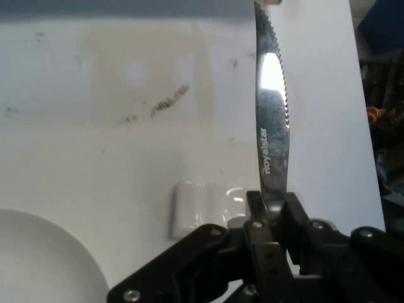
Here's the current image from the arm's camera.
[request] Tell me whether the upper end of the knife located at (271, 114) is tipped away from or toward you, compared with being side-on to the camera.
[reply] Away from me.
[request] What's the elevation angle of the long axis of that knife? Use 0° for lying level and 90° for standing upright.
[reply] 13°.
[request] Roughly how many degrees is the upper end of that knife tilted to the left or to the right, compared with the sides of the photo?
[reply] To the left by 3°.
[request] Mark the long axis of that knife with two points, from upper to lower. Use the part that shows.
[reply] (266, 0) and (277, 221)
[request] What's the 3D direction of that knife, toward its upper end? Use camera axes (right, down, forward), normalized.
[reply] [-0.02, -0.99, 0.15]
